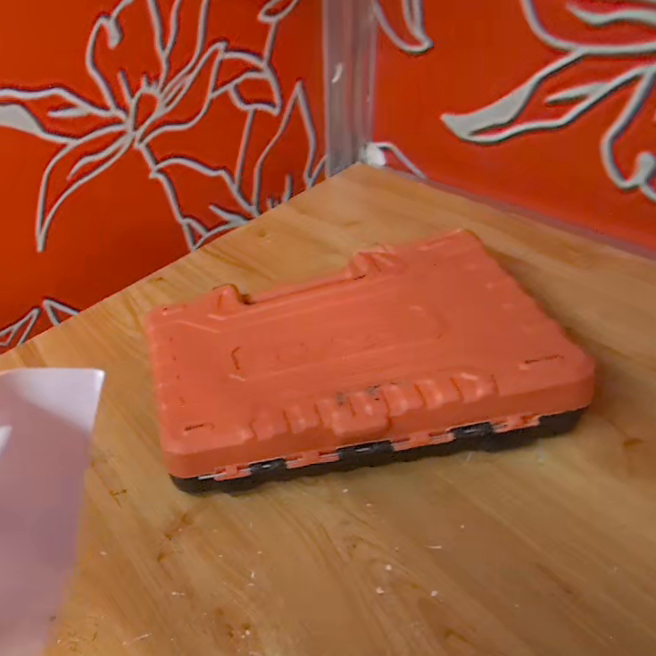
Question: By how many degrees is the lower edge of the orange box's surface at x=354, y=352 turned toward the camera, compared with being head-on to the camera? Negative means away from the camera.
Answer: 50

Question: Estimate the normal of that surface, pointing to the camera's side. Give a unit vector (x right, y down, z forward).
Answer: x=-0.04, y=-0.79, z=-0.61

